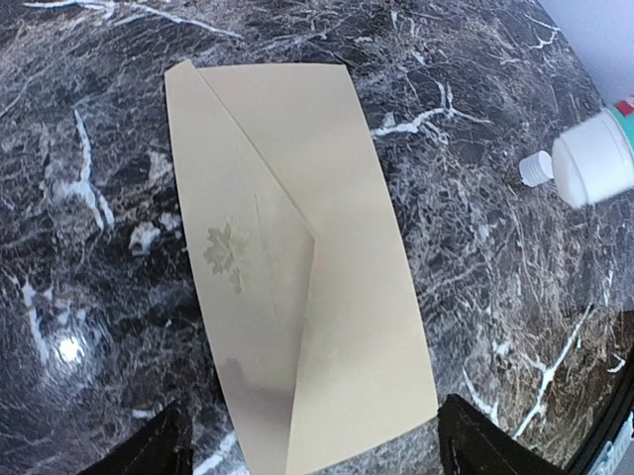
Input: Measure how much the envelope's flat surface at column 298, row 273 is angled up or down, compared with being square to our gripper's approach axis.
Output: Up by 36 degrees.
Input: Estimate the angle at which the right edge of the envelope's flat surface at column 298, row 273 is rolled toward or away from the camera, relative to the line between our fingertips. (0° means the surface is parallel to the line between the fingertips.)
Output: Away by 18 degrees.
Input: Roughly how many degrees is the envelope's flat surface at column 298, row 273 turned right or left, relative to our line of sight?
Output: Right by 15 degrees.
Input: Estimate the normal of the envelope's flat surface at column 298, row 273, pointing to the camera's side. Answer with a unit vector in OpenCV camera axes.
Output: (0.31, -0.21, -0.93)
